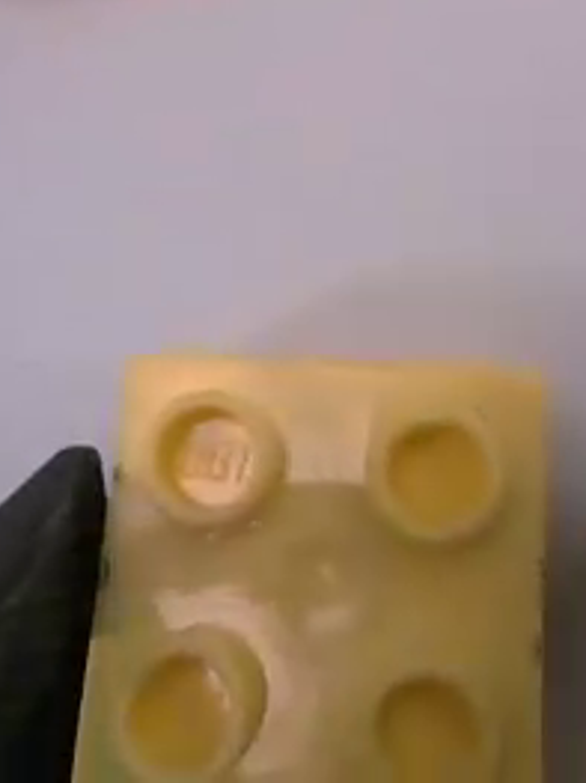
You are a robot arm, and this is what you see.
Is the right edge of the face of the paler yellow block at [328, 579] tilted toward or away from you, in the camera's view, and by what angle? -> 3° toward
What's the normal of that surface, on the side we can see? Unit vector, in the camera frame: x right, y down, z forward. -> [-0.09, -0.03, -1.00]
